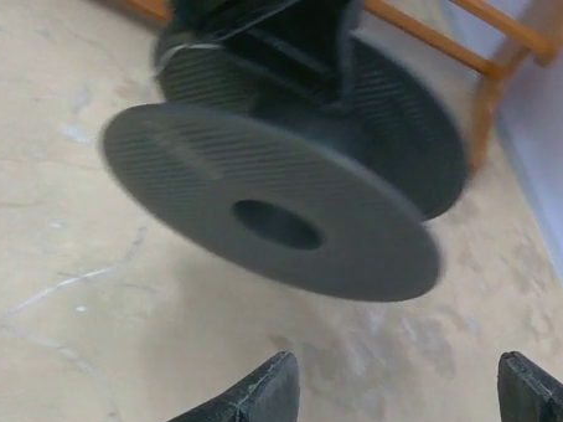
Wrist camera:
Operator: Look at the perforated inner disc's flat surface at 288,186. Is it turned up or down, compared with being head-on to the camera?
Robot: Down
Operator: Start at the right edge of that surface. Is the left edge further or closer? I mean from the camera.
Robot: Further
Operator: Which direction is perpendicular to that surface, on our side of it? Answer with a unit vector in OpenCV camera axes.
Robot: x=-0.35, y=0.82, z=-0.45
